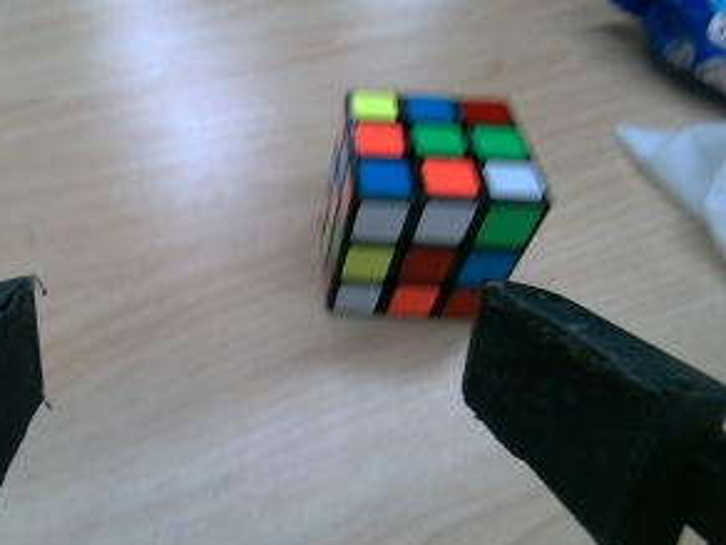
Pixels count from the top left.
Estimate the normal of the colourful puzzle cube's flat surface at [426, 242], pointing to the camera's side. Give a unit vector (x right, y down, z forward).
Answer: x=0.09, y=0.73, z=-0.68
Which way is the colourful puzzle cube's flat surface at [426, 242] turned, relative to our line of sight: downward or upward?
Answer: down
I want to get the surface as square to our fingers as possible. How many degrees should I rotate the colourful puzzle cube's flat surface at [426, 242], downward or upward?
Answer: turn it 32 deg up
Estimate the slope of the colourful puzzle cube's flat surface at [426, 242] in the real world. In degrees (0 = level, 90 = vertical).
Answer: 88 deg
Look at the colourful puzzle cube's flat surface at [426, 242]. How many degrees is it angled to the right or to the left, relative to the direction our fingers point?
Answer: 7 deg left
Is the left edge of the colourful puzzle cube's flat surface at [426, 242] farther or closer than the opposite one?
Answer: closer
